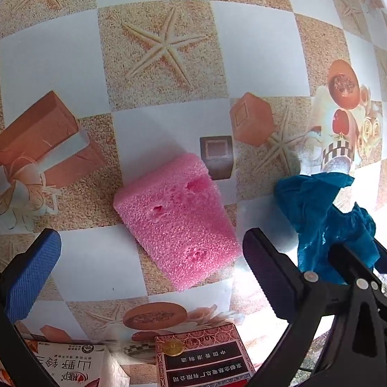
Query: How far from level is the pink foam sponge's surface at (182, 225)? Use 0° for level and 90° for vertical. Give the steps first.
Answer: Normal (right, down, forward): (0.27, 0.31, -0.91)
Up: (0.25, 0.34, -0.91)
Result: 2°
